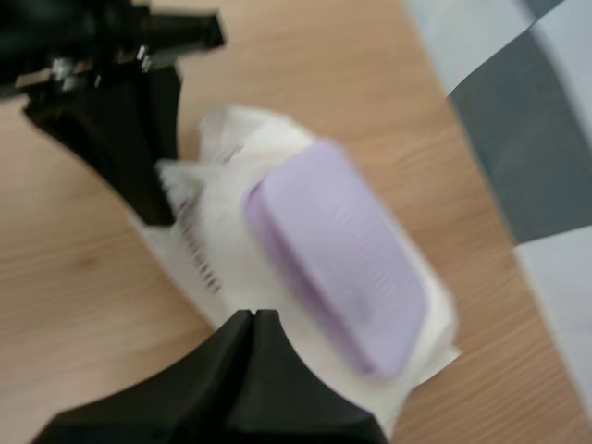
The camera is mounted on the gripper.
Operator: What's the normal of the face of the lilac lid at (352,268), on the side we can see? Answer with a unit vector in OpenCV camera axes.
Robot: [0.36, -0.20, -0.91]
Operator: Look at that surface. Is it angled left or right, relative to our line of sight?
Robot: right
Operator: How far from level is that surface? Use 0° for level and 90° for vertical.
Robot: 8°
